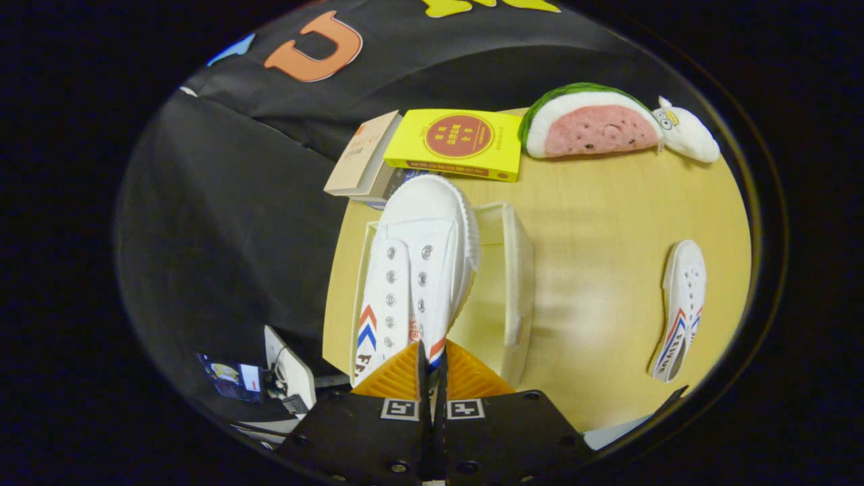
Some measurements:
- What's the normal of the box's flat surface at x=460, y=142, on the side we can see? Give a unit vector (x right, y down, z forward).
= (-0.24, -0.19, -0.95)
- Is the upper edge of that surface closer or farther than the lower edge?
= Farther.
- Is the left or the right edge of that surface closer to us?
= The right edge.
